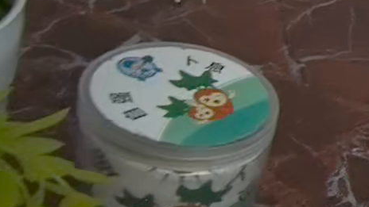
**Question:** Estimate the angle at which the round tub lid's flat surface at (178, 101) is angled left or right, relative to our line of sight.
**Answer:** 8 degrees right.

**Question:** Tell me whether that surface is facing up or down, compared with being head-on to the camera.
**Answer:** Up.

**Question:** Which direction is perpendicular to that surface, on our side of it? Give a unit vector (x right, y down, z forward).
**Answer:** x=0.10, y=-0.71, z=-0.70

